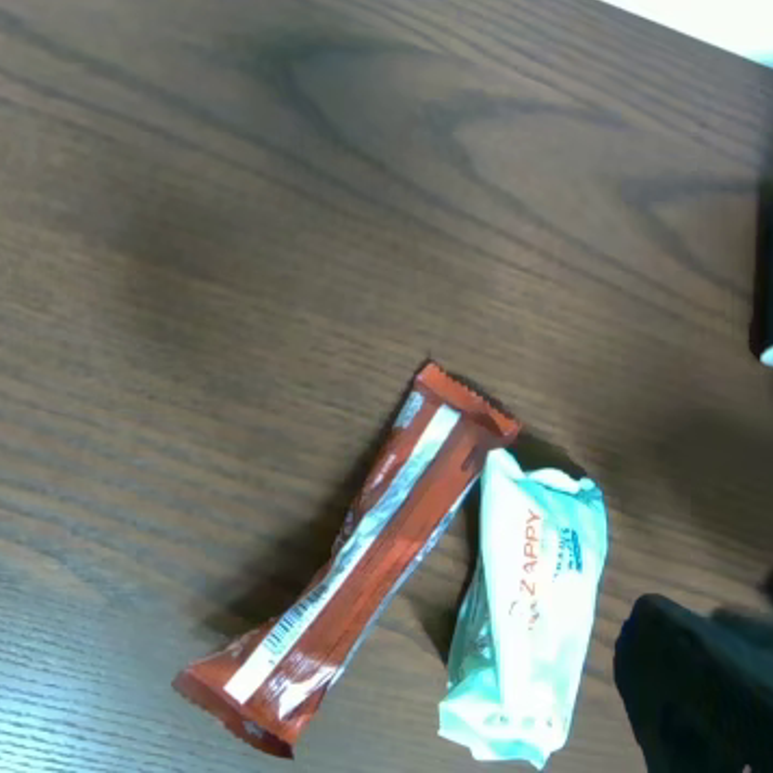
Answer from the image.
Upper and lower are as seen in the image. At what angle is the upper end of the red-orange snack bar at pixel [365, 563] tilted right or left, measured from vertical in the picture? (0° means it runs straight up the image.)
35 degrees right
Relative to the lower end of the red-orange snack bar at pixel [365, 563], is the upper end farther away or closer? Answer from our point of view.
Farther away
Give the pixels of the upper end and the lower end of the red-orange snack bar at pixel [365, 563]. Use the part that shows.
[481, 395] and [239, 743]
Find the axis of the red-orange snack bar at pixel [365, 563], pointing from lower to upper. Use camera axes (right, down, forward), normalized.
(0.54, -0.72, 0.43)
